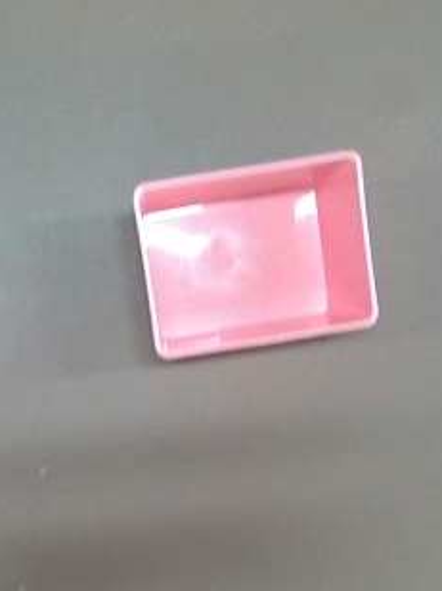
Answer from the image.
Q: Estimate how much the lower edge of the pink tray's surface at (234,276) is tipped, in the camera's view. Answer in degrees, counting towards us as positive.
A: 4
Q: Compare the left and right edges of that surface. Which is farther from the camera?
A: Right.
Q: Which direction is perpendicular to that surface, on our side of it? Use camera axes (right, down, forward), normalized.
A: [0.18, -0.04, -0.98]
